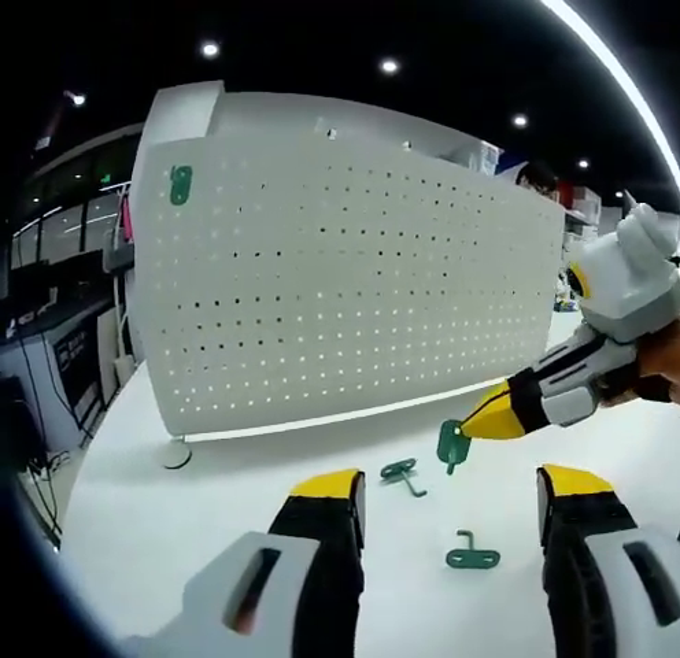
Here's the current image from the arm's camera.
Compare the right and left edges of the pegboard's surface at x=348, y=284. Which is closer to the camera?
left

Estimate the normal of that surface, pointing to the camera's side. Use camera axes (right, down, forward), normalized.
[0.25, 0.27, -0.93]

